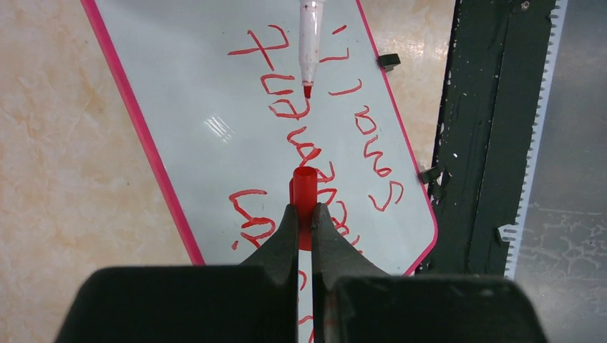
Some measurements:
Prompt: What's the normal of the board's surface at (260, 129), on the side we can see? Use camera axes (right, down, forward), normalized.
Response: x=0.63, y=-0.18, z=-0.75

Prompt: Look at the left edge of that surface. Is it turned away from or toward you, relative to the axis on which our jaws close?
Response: toward me

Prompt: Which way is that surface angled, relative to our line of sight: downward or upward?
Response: upward

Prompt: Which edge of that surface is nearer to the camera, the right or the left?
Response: the left edge

